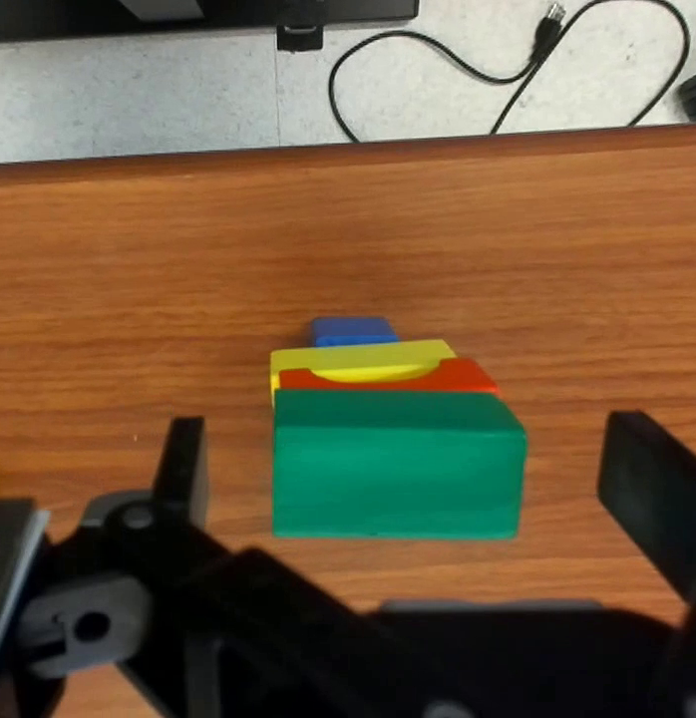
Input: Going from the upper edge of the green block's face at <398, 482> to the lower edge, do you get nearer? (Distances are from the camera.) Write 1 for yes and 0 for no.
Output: 0
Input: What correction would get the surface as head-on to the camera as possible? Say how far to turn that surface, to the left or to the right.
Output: Turn it left by 6°
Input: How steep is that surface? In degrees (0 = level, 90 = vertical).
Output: 3°
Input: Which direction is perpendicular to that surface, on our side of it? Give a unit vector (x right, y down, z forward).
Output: (0.04, 0.20, -0.98)
